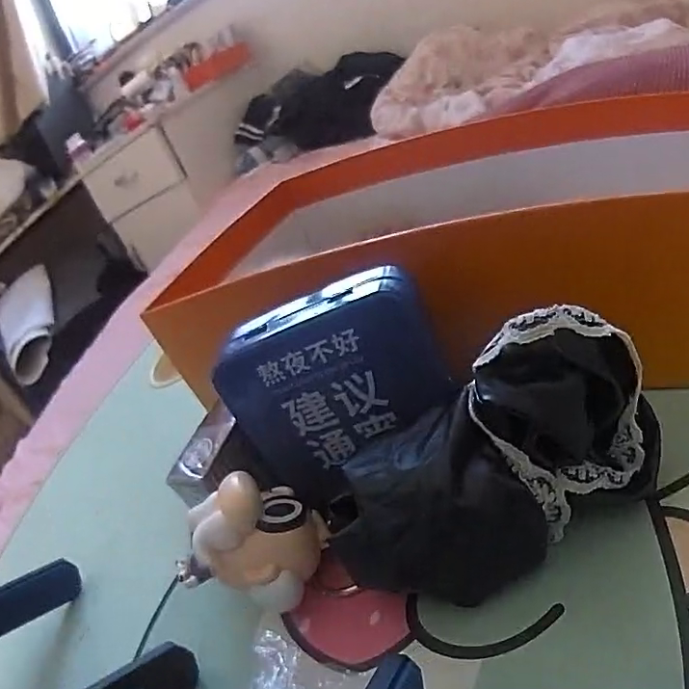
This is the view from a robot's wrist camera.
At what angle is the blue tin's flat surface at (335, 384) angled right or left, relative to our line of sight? left by 6°
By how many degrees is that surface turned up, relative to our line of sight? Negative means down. -28
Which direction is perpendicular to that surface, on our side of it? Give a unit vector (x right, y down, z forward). [-0.08, 0.41, -0.91]
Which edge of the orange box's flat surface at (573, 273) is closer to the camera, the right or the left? the right edge
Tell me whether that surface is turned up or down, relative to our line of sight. down
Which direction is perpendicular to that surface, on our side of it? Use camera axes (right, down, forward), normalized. [-0.37, 0.64, -0.68]
